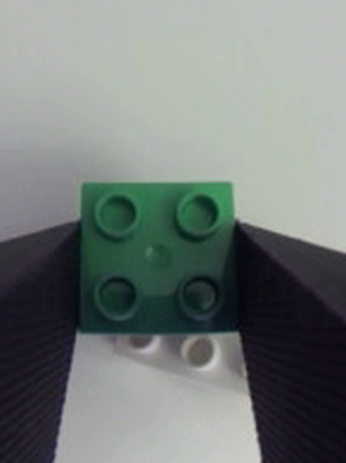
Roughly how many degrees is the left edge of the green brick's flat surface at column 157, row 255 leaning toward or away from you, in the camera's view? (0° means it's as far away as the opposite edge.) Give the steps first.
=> Normal (right, down, forward): (0.04, -0.11, -0.99)
Result: 1° toward me.
